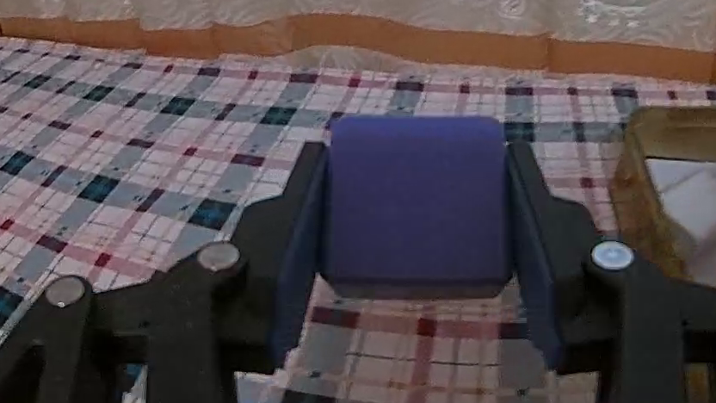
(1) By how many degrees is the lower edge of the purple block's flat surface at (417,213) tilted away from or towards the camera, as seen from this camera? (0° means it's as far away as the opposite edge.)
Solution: towards by 14 degrees
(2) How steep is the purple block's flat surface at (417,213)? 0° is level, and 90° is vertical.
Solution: 33 degrees
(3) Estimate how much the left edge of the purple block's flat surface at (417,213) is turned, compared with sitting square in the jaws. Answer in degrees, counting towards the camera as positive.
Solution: -3
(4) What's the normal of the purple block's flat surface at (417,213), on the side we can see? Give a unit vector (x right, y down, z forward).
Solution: x=-0.14, y=-0.27, z=-0.95
